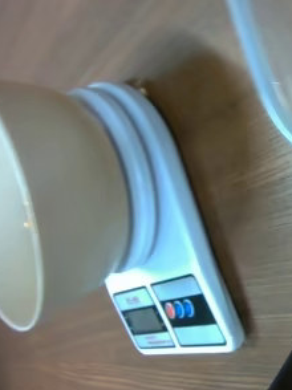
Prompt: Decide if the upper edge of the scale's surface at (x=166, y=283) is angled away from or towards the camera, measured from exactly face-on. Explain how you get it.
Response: Normal (right, down, forward): (-0.82, 0.33, -0.47)
Result: towards

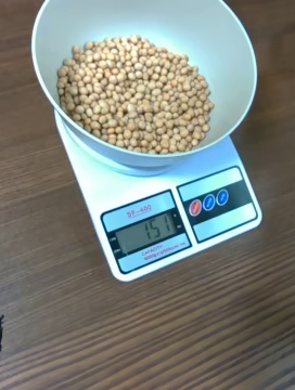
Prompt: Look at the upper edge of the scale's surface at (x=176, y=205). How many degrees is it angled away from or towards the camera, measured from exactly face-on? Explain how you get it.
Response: Normal (right, down, forward): (0.19, -0.15, -0.97)
Result: 8 degrees away

